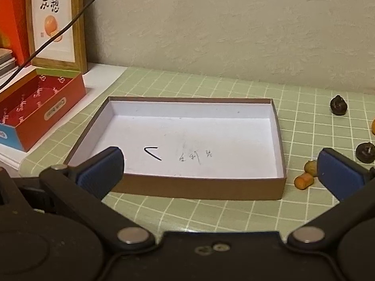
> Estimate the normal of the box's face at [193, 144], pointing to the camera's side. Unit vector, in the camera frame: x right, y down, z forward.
[-0.08, -0.77, -0.63]
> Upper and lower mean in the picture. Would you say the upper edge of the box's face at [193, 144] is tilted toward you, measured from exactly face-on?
No.
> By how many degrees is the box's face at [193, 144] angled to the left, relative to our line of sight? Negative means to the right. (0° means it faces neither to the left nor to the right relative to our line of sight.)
7
